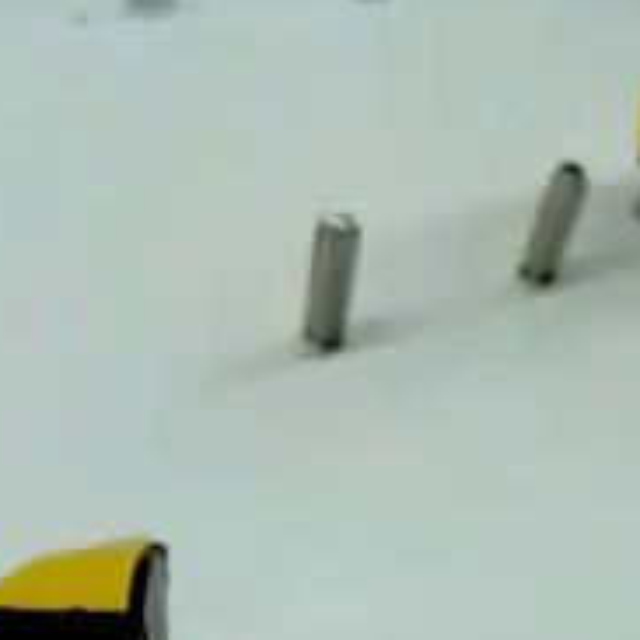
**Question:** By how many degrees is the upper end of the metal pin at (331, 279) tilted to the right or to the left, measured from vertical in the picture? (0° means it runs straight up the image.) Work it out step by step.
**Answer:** Ends: upper (340, 211); lower (322, 348)
Result: To the right by 7°

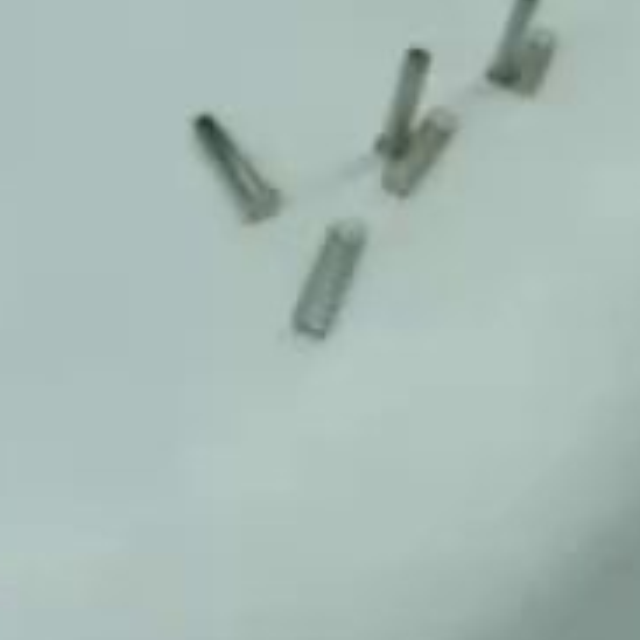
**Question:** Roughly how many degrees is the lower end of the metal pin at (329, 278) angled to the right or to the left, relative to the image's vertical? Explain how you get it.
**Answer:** Ends: lower (307, 335); upper (351, 220)
Result: To the left by 21°

